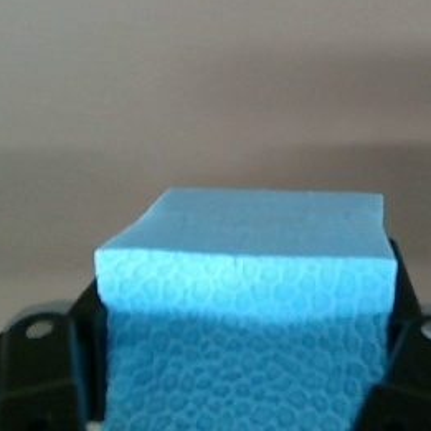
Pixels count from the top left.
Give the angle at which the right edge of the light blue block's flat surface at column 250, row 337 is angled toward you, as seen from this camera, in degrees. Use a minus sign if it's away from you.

7

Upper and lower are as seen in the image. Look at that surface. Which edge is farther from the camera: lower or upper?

lower

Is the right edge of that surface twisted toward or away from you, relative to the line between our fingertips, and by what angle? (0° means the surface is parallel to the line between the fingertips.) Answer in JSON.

{"direction": "toward", "degrees": 2}

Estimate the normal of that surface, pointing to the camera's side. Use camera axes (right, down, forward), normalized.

[-0.17, 0.13, -0.98]

